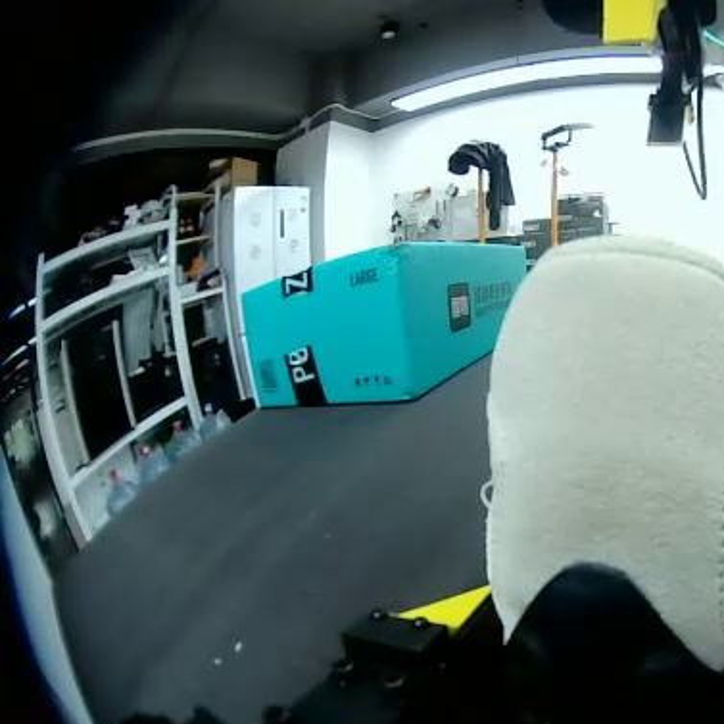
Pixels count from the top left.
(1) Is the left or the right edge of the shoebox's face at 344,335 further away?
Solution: The left edge.
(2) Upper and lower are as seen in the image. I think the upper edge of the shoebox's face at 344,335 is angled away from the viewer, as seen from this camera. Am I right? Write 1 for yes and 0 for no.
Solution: 0
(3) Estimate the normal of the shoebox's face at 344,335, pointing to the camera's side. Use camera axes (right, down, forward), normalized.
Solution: (-0.60, 0.27, -0.75)
